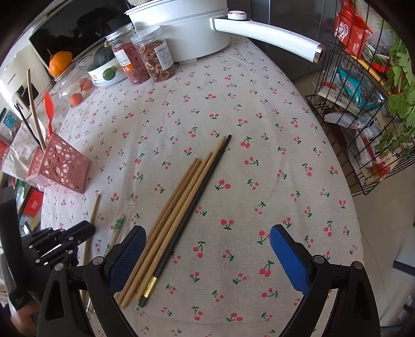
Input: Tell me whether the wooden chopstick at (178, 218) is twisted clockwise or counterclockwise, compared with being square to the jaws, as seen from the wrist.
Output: CW
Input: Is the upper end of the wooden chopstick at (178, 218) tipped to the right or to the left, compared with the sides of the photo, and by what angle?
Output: right by 28°
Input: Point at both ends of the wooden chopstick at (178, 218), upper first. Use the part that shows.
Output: (224, 136) and (136, 299)
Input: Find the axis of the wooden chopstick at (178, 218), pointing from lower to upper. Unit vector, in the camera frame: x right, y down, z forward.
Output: (0.46, -0.82, 0.33)
